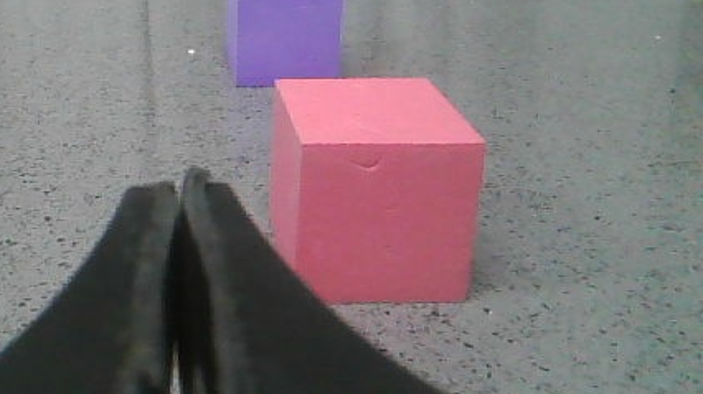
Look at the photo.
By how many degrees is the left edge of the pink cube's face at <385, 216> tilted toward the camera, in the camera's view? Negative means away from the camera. 13
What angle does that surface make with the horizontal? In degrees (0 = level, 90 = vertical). 90°.
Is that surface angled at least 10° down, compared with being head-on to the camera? Yes.
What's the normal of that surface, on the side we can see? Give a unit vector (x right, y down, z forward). (0.16, 0.48, -0.86)
